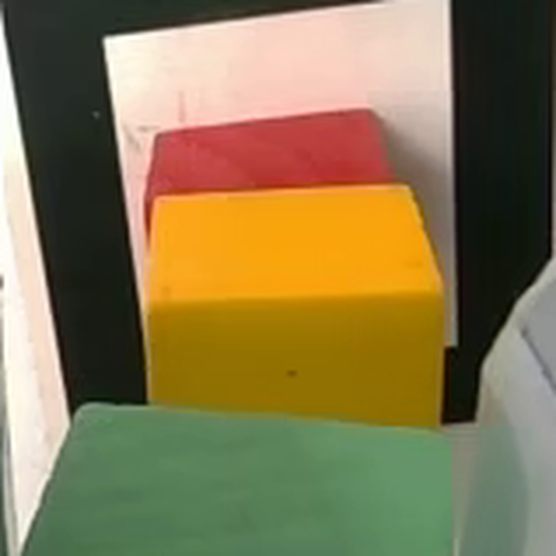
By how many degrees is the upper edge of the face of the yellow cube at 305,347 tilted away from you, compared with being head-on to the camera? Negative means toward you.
-29

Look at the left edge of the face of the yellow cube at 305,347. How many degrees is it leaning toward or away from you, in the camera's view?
2 deg toward me.

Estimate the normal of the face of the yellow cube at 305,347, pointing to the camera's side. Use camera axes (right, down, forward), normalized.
[0.01, 0.44, -0.90]

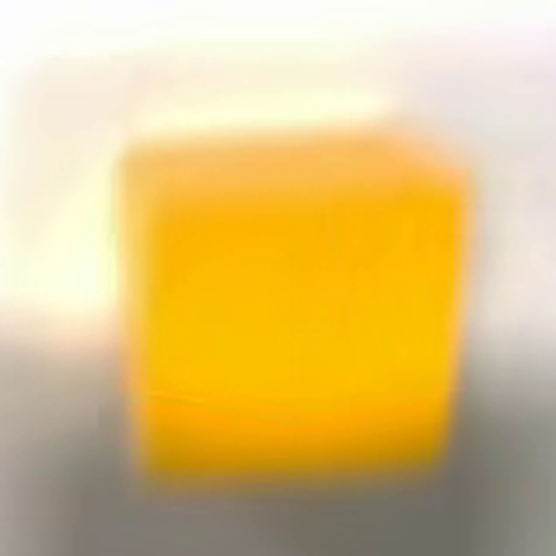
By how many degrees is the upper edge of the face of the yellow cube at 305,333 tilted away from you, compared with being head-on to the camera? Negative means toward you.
-17

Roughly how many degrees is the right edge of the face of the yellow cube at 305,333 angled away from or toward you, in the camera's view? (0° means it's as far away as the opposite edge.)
14 deg away from me.

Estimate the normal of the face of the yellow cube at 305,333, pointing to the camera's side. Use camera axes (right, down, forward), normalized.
[0.21, 0.25, -0.95]

